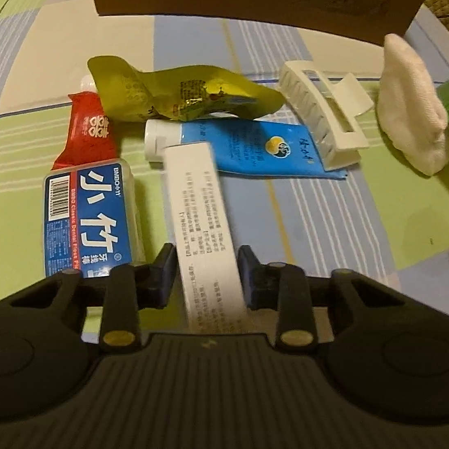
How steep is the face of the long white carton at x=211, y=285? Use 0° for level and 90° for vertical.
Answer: 2 degrees.
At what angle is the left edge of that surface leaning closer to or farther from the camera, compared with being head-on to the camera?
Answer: 1 degree closer.
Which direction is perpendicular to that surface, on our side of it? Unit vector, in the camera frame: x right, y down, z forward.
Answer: (0.06, -0.29, -0.96)
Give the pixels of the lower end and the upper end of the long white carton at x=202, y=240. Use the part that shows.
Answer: x=221, y=336 and x=185, y=143
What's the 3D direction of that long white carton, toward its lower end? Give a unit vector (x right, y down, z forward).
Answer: (0.20, 0.92, -0.34)
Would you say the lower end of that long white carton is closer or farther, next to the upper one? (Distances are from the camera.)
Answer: Closer.
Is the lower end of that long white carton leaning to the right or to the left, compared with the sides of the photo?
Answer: Right.
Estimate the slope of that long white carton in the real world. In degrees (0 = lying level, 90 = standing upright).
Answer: 5 degrees.
